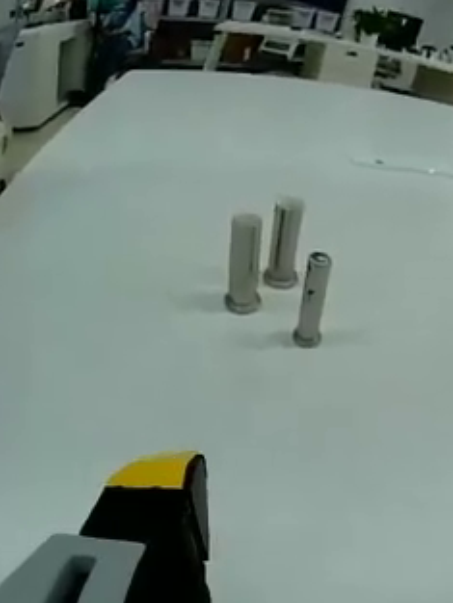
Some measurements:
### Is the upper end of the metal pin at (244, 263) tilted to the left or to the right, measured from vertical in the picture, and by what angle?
2° right.

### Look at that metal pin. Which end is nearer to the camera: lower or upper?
Upper.

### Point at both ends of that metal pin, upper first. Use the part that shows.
(247, 214) and (243, 313)

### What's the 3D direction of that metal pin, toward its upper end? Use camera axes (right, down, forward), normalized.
x=-0.01, y=-0.75, z=-0.66

